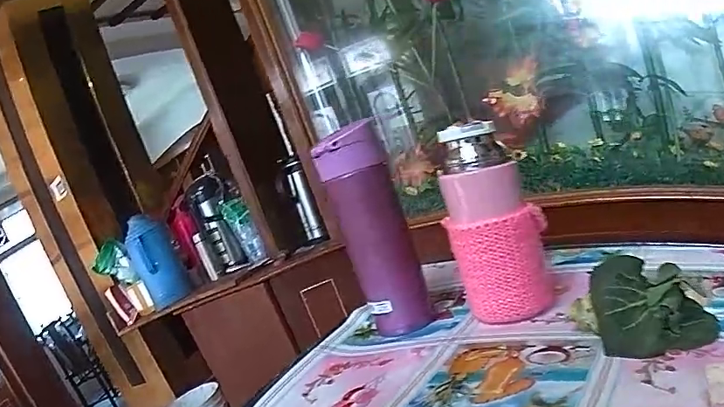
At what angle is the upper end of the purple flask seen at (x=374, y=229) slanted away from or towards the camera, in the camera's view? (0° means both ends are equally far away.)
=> towards the camera by 7°
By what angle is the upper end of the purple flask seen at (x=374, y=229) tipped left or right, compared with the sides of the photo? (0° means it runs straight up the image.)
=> left by 20°
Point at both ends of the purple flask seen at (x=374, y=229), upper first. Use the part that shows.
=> (x=337, y=128) and (x=410, y=332)
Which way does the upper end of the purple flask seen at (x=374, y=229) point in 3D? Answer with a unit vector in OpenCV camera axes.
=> (-0.33, -0.94, -0.06)
